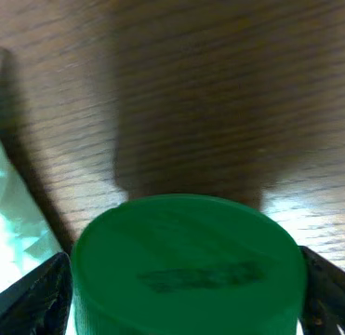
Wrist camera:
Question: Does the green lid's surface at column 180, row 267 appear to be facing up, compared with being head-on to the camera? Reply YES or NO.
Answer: YES

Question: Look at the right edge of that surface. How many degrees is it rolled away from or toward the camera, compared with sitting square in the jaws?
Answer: 2 degrees away from the camera.

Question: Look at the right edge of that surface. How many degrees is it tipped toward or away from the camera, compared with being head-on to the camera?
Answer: 4 degrees away from the camera.

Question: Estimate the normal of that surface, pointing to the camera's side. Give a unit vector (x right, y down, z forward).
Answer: [0.04, -0.83, -0.55]

